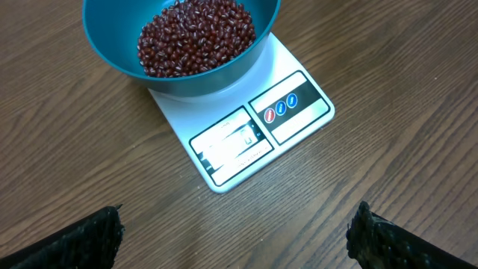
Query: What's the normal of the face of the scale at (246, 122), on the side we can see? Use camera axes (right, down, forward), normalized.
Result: [-0.03, -0.25, -0.97]
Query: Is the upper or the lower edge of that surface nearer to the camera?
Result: the lower edge
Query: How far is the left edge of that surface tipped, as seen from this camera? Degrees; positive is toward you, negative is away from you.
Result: 0
